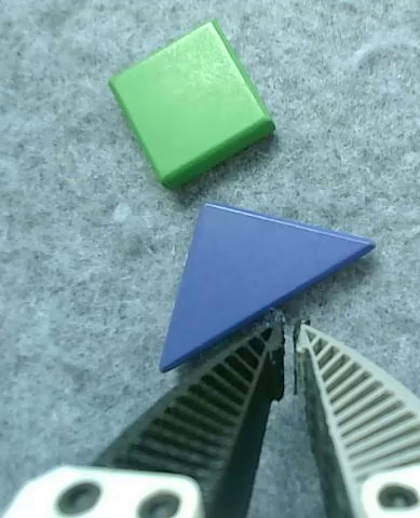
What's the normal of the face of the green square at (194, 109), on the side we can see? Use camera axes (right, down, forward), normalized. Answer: (-0.28, -0.11, -0.95)
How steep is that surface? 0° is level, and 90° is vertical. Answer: 0 deg.
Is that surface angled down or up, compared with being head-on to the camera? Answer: Up.
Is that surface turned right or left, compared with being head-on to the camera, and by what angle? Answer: Left by 19 deg.
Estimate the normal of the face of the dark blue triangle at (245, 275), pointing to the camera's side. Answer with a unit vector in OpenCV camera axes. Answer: (-0.29, -0.11, -0.95)
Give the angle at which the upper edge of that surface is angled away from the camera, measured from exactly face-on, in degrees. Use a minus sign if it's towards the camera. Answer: 4
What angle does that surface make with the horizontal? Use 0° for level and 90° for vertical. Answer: 0 deg.
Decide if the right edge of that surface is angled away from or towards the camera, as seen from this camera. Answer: Towards the camera.
